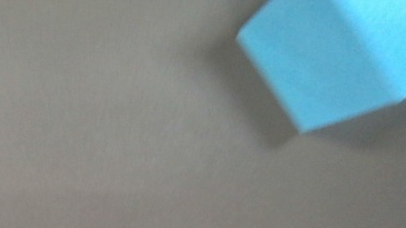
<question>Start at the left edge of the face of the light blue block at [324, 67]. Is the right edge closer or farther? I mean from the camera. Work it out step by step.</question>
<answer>Normal (right, down, forward): x=-0.73, y=0.55, z=-0.41
Result: closer</answer>
